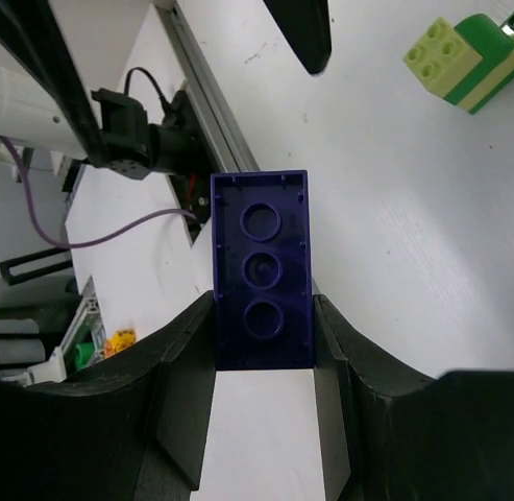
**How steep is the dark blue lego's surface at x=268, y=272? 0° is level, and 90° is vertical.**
45 degrees.

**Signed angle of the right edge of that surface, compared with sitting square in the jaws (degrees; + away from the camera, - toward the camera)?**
-2

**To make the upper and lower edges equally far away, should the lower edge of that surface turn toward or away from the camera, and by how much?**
Turn it 3 degrees away from the camera.

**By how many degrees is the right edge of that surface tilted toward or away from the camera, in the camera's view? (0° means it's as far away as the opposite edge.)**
4 degrees toward.

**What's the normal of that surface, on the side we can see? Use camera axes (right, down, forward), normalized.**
x=-0.10, y=-0.10, z=-0.99

